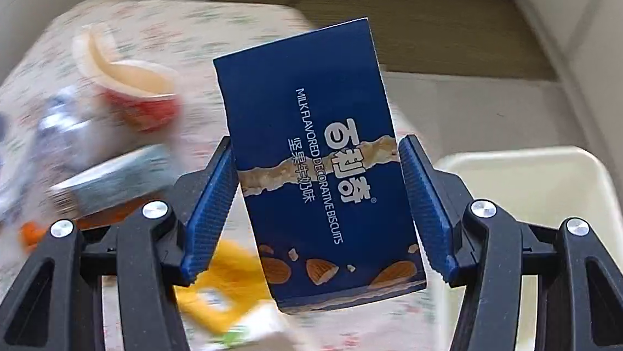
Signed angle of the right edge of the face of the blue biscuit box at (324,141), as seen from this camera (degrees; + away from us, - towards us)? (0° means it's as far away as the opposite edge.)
-6

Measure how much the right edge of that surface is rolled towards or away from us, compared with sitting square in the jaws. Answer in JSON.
{"direction": "towards", "degrees": 7}

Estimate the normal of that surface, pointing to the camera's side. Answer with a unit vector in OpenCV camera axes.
[-0.14, 0.19, -0.97]

